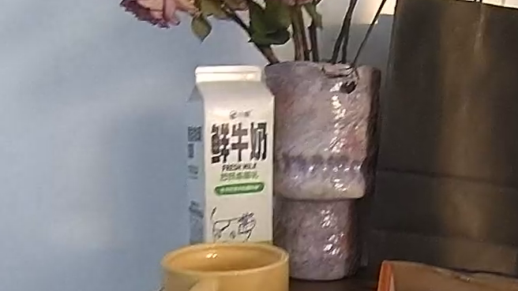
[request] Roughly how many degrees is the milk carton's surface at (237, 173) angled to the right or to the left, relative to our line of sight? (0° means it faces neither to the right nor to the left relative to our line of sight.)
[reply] 19° right
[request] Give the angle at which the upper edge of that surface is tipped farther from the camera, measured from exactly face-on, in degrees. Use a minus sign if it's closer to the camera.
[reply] -5
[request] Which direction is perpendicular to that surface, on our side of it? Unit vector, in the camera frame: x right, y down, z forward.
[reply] (0.36, 0.04, -0.93)
